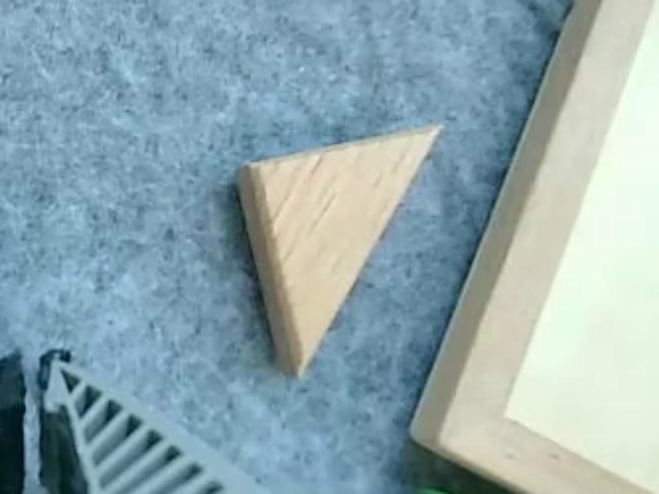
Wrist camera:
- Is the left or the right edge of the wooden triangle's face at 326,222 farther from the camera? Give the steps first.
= Normal (right, down, forward): (0.46, -0.08, -0.89)
Result: Right.
